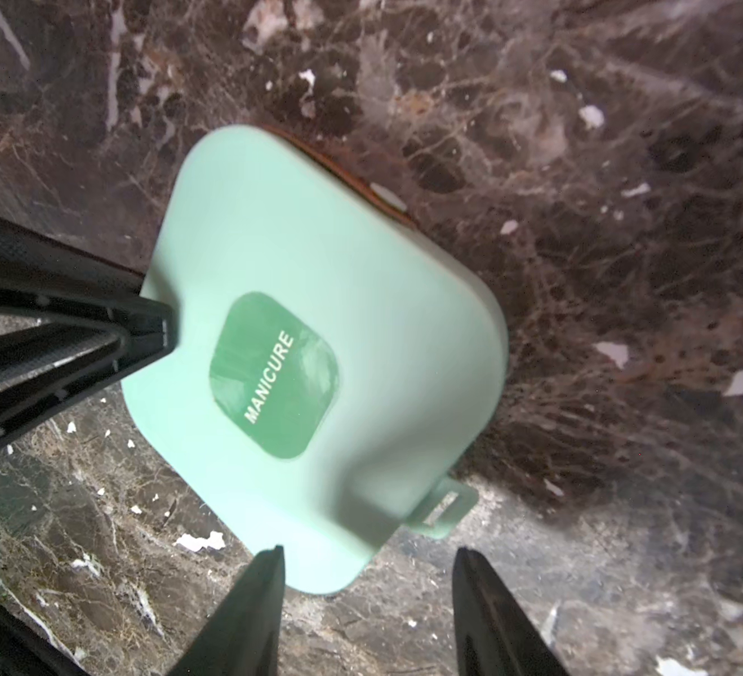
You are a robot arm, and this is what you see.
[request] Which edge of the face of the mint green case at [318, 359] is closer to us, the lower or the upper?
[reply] upper
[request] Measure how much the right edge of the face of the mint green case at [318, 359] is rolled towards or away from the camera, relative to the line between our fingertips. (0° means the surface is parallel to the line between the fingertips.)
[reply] 22° towards
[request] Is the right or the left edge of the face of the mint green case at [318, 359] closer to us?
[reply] right
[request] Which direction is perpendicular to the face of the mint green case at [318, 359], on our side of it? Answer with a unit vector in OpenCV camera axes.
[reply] x=-0.37, y=0.19, z=-0.91
